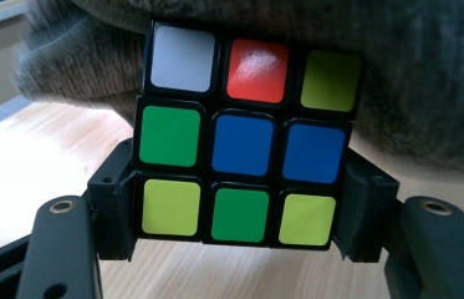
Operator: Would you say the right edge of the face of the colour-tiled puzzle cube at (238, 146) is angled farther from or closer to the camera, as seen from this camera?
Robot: farther
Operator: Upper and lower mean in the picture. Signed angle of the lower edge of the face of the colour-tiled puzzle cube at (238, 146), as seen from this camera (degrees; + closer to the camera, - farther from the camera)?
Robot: -10
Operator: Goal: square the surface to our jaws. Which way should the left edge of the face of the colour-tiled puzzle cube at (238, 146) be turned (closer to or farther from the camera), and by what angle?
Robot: 0 deg
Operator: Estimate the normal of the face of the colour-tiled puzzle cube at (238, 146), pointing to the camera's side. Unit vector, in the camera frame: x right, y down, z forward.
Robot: (0.12, 0.18, -0.98)
